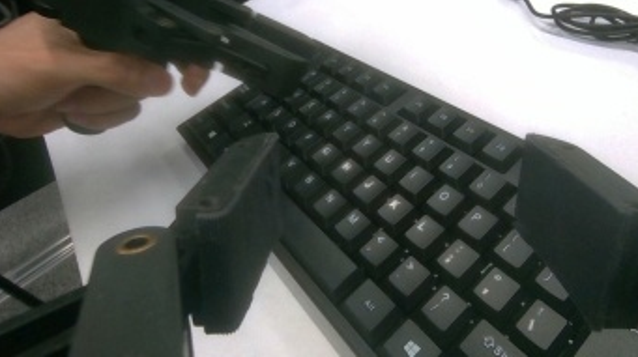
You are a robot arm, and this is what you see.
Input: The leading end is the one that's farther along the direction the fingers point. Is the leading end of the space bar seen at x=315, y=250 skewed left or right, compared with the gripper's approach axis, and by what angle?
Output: left by 38 degrees
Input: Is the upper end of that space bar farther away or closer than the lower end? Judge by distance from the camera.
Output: farther away
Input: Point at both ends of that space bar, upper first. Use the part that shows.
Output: x=281, y=211 and x=350, y=291
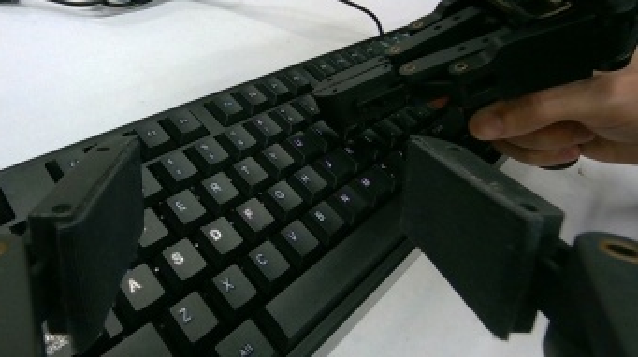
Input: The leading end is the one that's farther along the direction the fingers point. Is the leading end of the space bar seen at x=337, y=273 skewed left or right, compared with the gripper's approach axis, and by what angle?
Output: right by 47 degrees
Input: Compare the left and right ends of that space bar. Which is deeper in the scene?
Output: right
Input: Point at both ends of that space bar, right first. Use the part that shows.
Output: x=403, y=212 and x=268, y=335
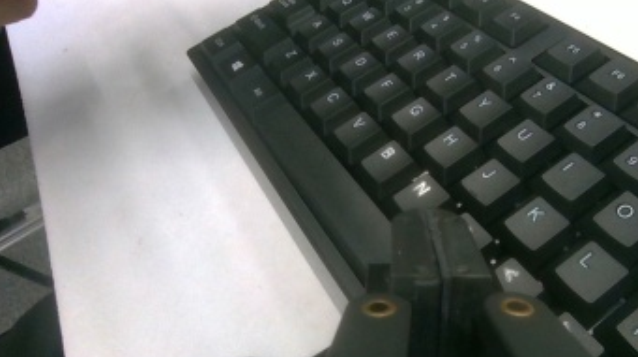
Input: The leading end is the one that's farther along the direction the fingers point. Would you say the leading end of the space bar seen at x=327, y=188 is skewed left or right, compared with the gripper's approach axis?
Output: left
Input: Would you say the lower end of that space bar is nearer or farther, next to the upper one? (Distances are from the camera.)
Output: nearer
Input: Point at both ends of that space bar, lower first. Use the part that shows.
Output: x=384, y=266 and x=266, y=105
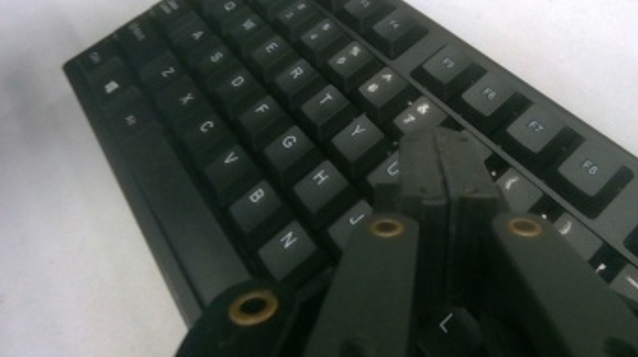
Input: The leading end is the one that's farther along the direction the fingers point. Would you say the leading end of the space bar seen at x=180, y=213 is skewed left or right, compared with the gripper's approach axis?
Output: left
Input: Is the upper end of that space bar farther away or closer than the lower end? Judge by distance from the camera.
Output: farther away
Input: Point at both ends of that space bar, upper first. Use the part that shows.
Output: x=135, y=130 and x=225, y=293
